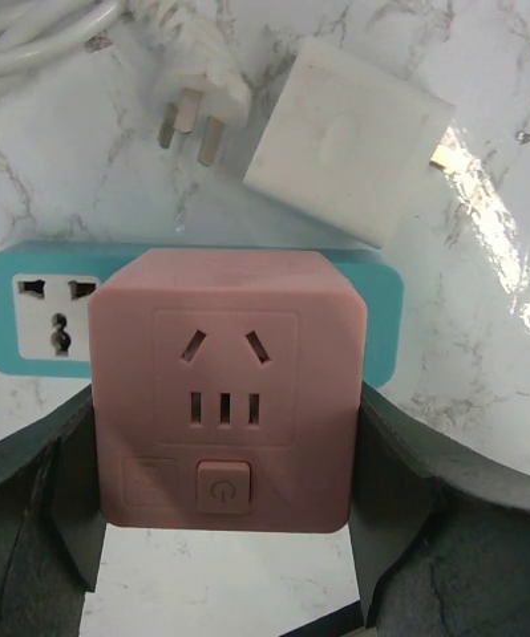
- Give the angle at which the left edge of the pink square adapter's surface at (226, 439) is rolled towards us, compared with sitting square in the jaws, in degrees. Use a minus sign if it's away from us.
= -2
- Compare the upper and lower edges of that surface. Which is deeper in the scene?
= lower
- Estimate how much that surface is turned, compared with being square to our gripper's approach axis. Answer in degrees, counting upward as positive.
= 39
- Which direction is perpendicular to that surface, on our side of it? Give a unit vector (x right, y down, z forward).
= [0.03, 0.20, -0.98]
